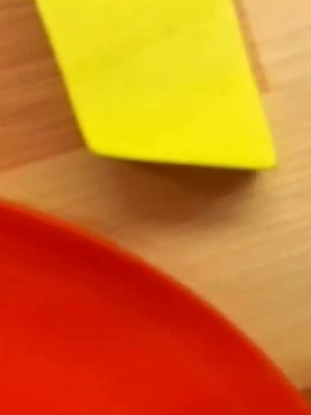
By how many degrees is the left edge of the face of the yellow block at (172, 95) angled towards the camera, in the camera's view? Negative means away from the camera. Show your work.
Normal (right, down, forward): x=-0.14, y=-0.03, z=-0.99
Result: -7

